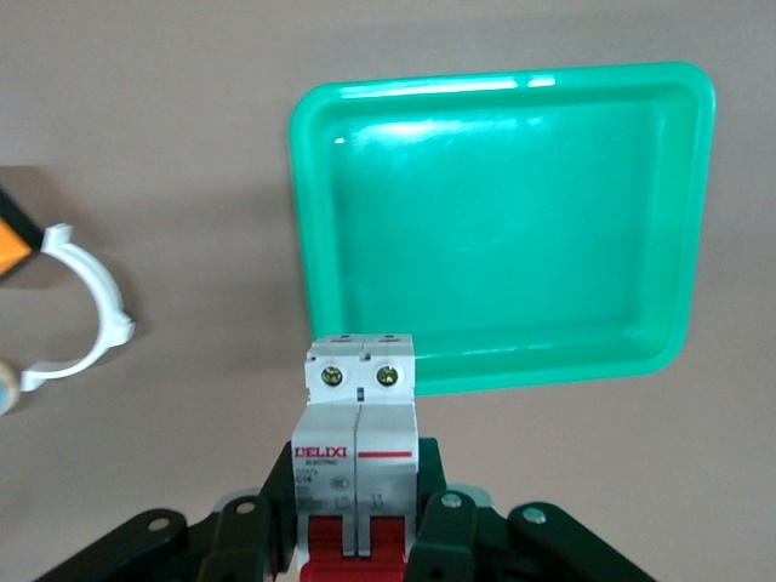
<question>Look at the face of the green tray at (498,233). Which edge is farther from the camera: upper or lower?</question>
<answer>lower</answer>
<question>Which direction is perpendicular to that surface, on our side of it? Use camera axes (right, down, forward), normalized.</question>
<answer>x=0.06, y=0.29, z=-0.96</answer>
